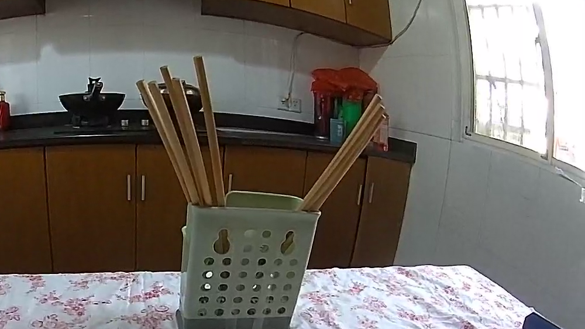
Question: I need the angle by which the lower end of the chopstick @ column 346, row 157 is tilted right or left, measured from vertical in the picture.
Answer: left by 35°

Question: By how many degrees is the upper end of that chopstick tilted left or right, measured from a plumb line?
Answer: right by 29°

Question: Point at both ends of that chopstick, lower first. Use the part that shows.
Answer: column 304, row 213 and column 384, row 100

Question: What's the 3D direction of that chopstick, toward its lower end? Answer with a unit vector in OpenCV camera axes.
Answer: [-0.57, 0.79, 0.22]

